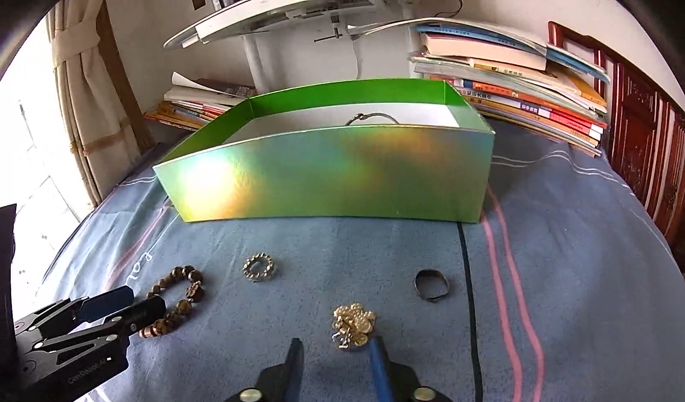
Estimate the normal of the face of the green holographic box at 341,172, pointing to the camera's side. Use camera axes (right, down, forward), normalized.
[-0.18, 0.59, -0.79]
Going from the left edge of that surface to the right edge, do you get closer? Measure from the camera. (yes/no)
Yes
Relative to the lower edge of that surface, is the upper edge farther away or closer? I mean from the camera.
Closer
